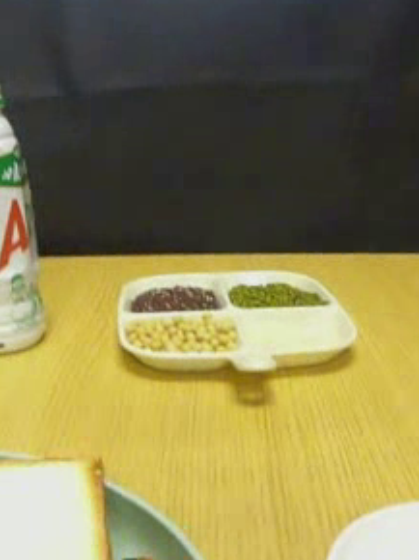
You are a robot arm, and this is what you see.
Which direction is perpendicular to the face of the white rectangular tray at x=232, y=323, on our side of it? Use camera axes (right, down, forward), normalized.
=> [-0.01, -0.94, -0.34]
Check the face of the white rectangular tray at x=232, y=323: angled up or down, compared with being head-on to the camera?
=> up
